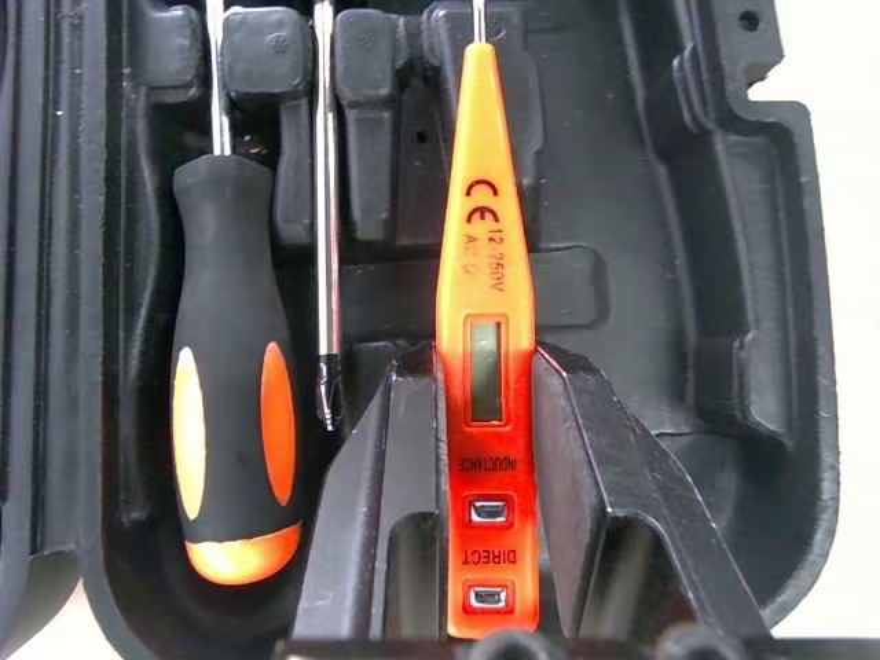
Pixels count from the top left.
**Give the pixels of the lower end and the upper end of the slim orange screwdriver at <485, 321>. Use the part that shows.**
<493, 637> and <477, 0>

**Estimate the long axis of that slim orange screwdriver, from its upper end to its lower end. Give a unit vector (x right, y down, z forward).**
(0.02, 1.00, -0.06)

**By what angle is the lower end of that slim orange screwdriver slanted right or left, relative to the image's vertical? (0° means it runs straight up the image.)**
Right by 1°

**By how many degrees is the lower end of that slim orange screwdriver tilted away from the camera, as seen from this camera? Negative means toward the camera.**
-5

